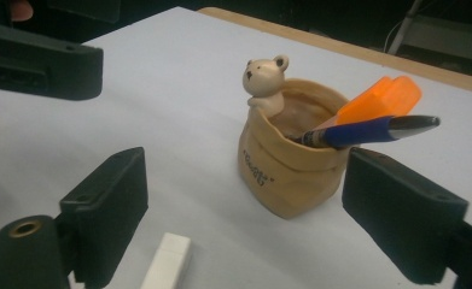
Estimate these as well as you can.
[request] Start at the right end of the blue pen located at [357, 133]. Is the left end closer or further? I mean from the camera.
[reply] Further.
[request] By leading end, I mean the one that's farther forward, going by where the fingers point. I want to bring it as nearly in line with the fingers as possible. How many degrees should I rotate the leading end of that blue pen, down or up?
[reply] Turn it up by 23°.
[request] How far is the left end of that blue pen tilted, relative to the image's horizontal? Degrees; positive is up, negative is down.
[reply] -8
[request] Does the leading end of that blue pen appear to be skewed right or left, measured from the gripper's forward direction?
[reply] Left.
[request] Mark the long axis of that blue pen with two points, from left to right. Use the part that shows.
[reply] [293, 142] and [439, 122]
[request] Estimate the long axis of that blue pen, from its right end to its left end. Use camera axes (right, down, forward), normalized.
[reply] [-0.42, 0.08, 0.91]
